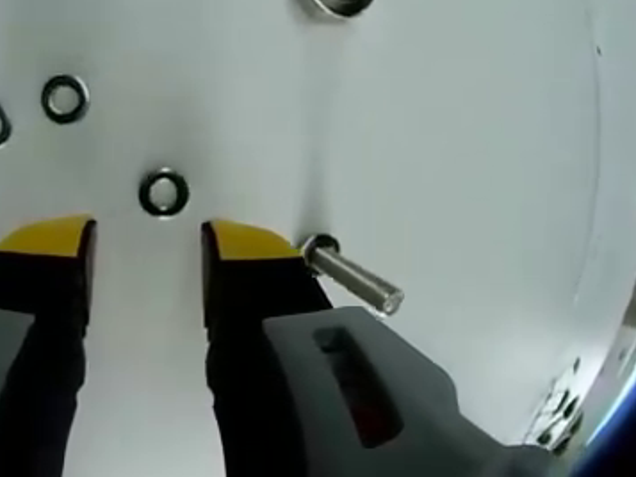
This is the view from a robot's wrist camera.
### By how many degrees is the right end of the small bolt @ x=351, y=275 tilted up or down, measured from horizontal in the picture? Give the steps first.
Ends: right x=398, y=308; left x=303, y=242
Result: 35 deg down

